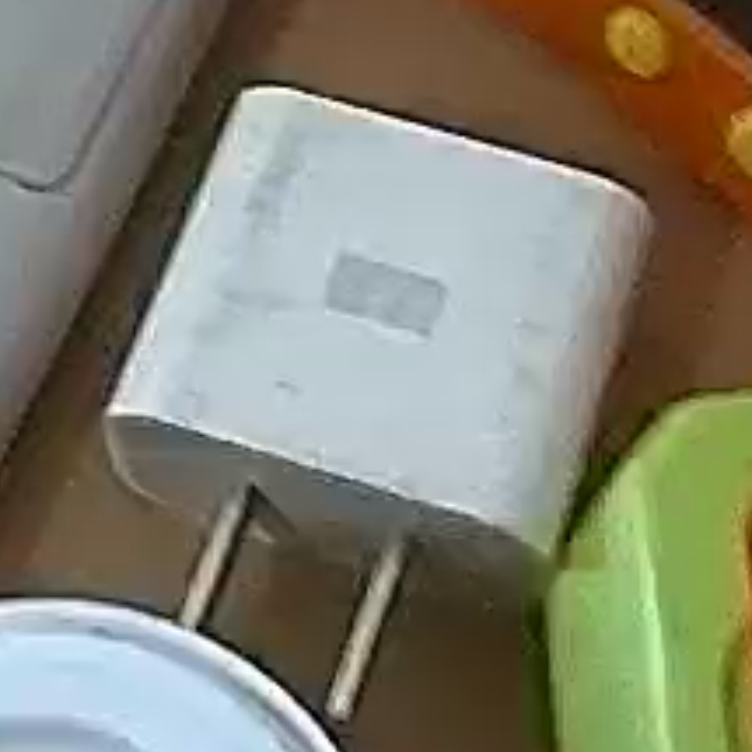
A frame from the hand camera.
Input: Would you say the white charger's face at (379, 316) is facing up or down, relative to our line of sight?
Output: Up.
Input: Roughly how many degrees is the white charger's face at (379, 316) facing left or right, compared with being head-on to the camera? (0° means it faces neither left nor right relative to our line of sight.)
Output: 0°.
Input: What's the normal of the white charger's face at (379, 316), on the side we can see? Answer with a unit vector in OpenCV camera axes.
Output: (-0.01, -0.40, -0.92)
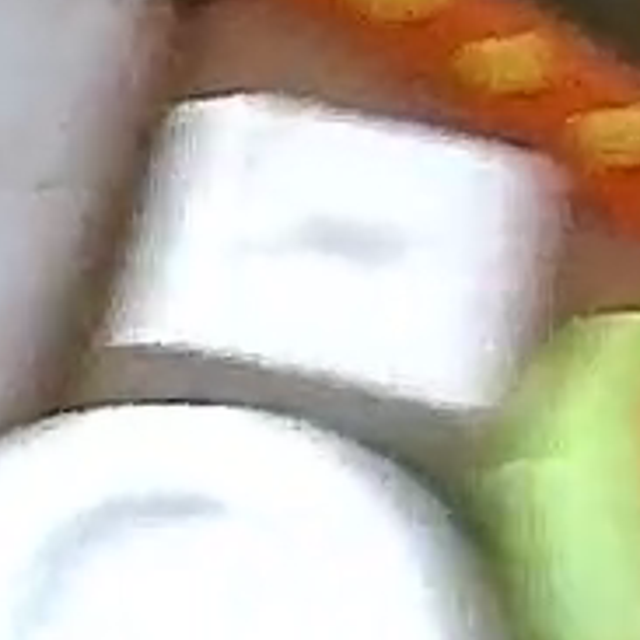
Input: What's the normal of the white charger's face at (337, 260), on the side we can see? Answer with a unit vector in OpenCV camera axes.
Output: (0.03, -0.57, -0.82)
